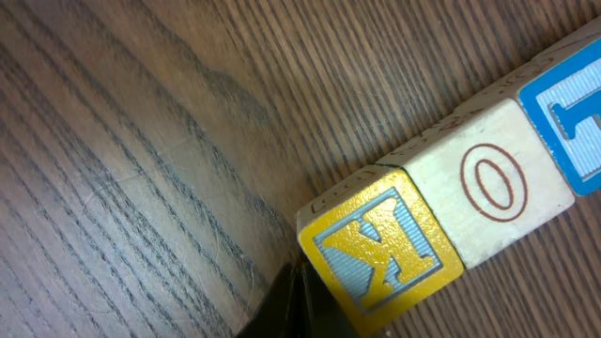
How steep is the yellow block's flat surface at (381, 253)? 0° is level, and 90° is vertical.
2°.
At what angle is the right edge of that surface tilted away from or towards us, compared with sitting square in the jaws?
2° towards.
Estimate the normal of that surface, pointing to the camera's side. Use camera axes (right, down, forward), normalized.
x=-0.03, y=0.03, z=-1.00
